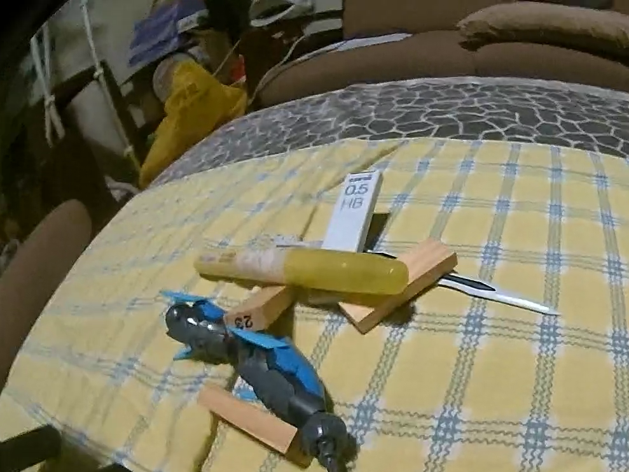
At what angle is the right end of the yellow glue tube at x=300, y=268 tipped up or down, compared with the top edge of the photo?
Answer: 6 degrees down
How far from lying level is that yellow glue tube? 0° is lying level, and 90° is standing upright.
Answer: 4 degrees
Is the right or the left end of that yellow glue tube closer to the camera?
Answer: The right end
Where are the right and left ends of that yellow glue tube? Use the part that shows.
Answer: x=407, y=282 and x=194, y=261
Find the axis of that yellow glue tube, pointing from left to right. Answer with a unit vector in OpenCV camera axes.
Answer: [0.73, 0.06, -0.68]
